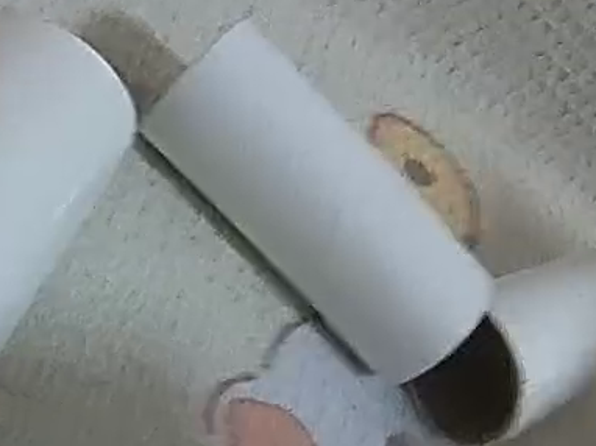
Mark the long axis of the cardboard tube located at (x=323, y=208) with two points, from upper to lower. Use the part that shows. (x=189, y=68) and (x=450, y=354)
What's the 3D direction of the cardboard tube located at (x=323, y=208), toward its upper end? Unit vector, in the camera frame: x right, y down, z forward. [-0.68, -0.72, -0.14]
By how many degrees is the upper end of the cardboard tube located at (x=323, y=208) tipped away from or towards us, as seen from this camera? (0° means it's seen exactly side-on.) Towards by 9 degrees
